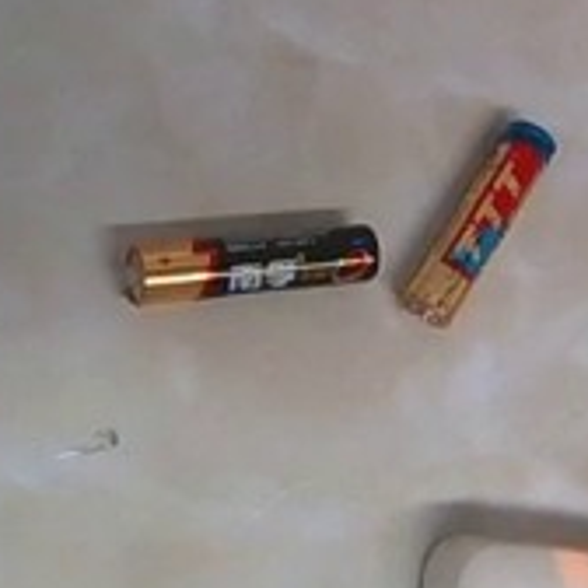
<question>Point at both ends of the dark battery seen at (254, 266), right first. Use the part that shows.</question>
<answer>(380, 253) and (126, 278)</answer>
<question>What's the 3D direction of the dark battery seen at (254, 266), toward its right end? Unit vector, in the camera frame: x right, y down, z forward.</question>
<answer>x=0.92, y=-0.10, z=0.37</answer>
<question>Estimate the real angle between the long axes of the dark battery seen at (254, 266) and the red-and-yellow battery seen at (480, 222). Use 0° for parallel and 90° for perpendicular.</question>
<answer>48°</answer>
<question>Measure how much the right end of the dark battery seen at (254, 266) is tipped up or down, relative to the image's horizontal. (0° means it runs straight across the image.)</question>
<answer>6° up</answer>
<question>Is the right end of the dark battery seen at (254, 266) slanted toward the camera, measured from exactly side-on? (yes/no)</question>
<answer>No</answer>
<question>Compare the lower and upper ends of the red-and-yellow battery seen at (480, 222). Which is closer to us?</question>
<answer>The lower end</answer>
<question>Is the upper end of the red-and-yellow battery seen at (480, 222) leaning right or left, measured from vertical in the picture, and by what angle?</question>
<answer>31° right</answer>
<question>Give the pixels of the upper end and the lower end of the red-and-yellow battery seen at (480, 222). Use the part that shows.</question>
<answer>(538, 126) and (421, 318)</answer>
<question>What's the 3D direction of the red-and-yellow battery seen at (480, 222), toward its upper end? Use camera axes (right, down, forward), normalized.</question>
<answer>x=0.54, y=-0.80, z=0.25</answer>
